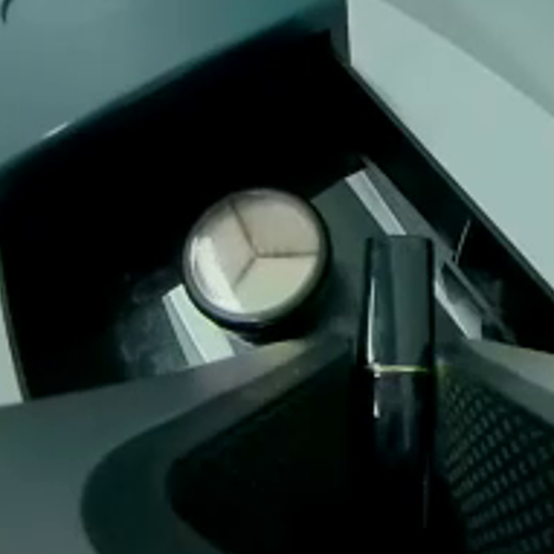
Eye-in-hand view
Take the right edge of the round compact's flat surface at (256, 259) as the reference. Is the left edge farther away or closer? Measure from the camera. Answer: farther away
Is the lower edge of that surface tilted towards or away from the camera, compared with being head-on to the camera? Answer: towards
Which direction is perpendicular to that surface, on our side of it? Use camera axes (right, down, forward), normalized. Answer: (-0.22, -0.34, -0.91)
